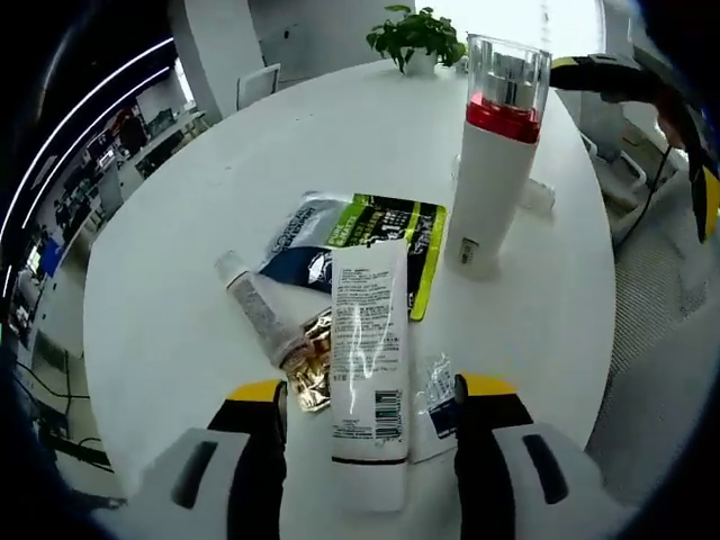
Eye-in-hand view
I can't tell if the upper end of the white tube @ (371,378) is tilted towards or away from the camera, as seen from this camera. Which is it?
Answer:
Away.
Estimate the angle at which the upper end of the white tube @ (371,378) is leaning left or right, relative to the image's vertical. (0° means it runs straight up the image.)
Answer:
0 deg.
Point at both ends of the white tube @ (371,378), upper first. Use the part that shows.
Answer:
(370,239) and (370,511)
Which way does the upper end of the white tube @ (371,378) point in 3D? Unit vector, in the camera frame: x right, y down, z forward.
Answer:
[0.02, -0.79, 0.61]
